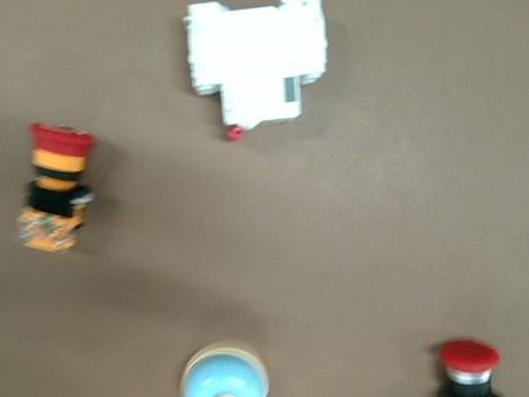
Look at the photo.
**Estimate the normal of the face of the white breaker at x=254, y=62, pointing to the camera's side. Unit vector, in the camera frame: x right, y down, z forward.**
[0.08, 0.09, -0.99]

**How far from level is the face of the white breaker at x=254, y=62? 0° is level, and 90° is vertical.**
1°

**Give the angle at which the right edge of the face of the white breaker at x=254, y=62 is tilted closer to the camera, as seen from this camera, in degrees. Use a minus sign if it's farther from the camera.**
-3

